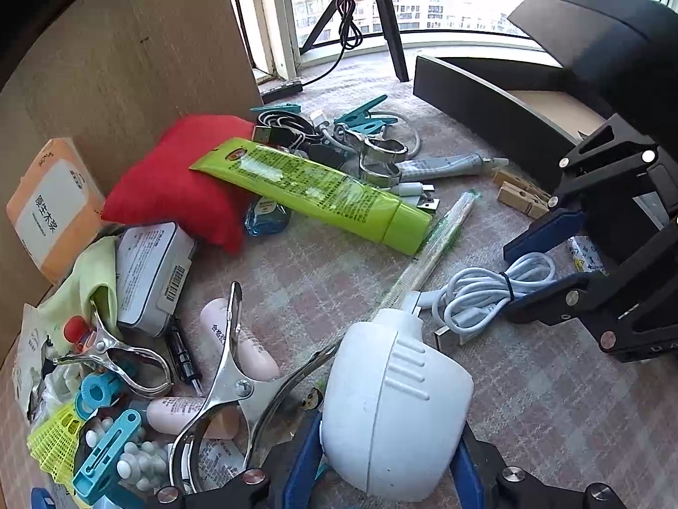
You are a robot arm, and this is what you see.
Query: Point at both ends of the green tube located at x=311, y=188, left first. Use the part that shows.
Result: x=197, y=148 and x=422, y=240
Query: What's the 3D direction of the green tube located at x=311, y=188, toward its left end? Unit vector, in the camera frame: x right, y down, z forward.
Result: [-0.87, -0.44, 0.21]
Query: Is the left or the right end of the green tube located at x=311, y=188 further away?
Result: The left end
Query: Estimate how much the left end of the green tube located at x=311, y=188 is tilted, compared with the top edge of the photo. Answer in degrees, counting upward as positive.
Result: 22
